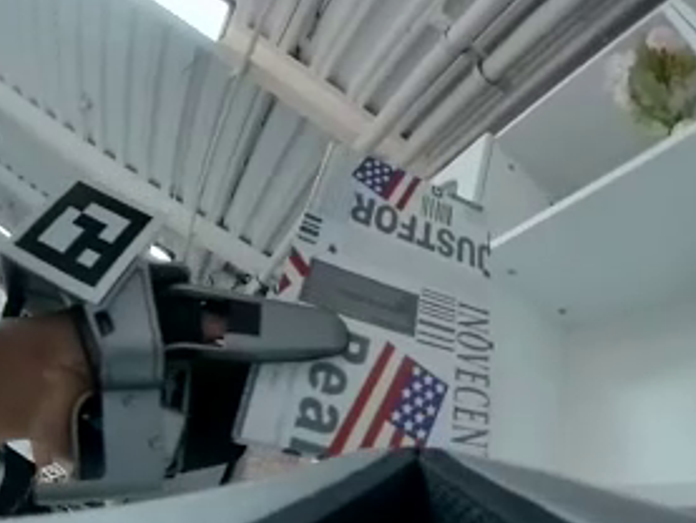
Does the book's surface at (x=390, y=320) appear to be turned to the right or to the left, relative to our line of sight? right
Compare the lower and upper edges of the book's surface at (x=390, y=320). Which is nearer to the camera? lower
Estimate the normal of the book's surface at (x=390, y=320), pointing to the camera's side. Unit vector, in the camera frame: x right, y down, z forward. x=0.28, y=-0.39, z=-0.88
